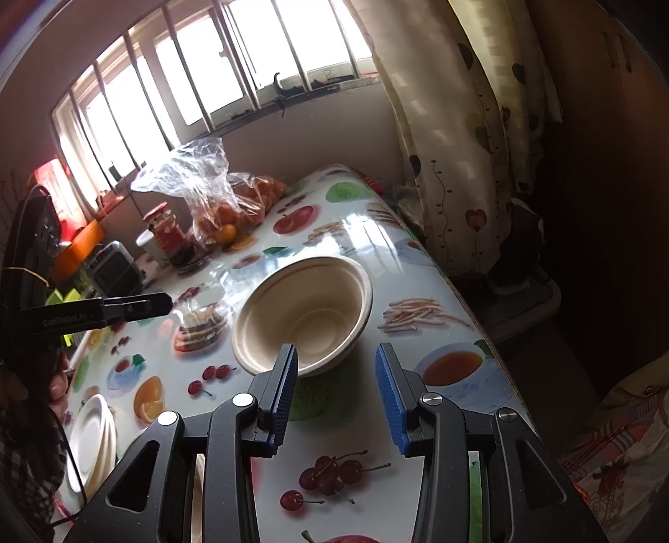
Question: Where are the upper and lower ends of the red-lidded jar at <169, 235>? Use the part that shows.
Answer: <153, 208> and <187, 262>

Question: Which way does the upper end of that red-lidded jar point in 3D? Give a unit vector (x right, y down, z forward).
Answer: [-0.28, -0.75, -0.59]

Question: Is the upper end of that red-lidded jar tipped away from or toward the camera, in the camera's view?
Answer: Toward the camera

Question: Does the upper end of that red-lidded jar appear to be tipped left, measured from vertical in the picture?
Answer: Yes

